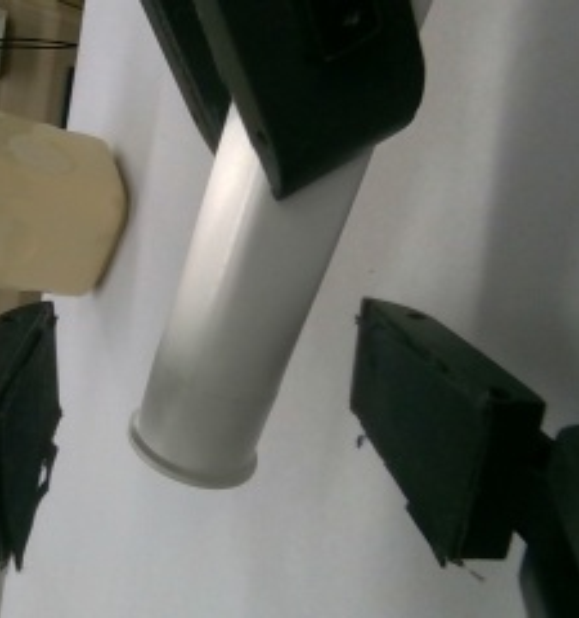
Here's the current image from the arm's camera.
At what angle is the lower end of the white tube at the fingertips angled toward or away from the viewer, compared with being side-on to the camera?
16° away

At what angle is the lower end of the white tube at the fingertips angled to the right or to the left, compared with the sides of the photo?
21° left

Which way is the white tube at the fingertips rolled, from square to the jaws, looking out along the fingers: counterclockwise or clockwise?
CW

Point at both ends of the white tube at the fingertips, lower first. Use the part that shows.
x=174, y=478 and x=306, y=131

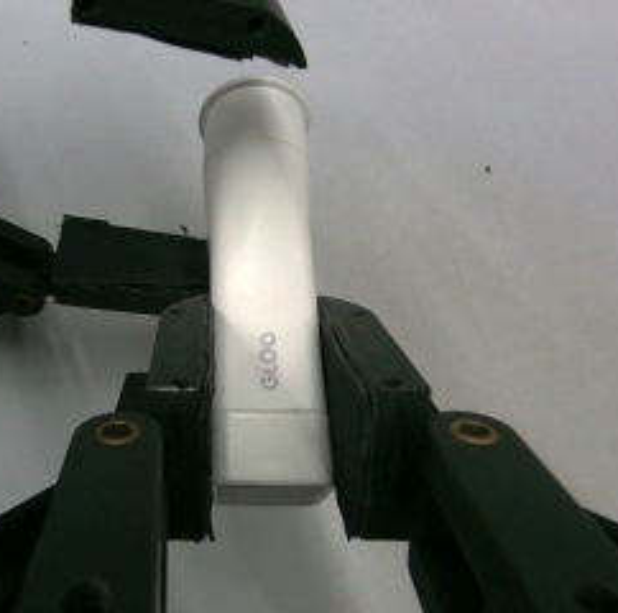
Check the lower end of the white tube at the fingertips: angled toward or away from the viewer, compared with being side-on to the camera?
toward

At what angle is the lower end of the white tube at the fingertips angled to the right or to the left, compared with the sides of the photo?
3° right

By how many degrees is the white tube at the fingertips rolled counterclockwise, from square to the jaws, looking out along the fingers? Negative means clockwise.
2

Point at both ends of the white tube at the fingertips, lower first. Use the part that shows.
x=275, y=505 and x=250, y=77

